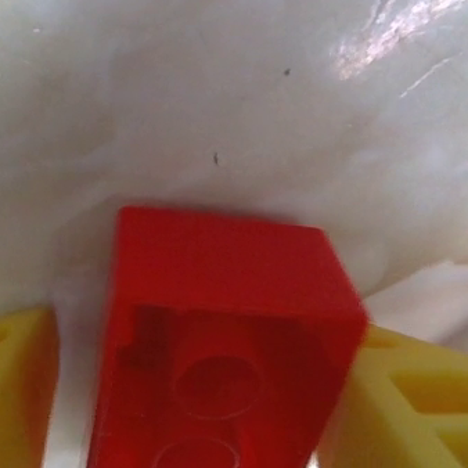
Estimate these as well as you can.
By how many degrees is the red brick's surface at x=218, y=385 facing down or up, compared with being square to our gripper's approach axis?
1 degree down
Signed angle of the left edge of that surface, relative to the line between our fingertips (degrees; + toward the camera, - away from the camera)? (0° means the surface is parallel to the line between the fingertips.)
2
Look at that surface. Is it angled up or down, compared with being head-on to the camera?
Down
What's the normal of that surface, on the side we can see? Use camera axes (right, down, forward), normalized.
[0.11, 0.59, -0.80]
